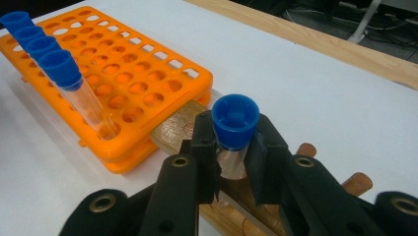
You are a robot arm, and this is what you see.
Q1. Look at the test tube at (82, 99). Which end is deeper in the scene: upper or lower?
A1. Lower.

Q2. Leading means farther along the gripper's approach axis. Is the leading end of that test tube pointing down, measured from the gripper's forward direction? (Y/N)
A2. Y

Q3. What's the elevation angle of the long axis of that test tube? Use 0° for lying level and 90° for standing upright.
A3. 86°.

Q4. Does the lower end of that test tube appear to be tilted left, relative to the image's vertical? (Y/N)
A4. N

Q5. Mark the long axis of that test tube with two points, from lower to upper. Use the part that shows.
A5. (112, 138) and (48, 53)

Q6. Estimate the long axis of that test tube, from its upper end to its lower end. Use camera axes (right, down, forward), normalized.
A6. [0.02, 0.58, 0.81]

